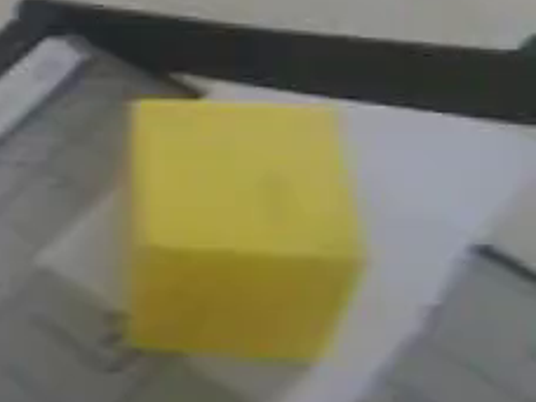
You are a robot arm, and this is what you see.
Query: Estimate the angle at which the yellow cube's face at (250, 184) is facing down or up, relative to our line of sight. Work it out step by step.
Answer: Normal (right, down, forward): (0.22, -0.60, -0.77)
Result: up by 39 degrees
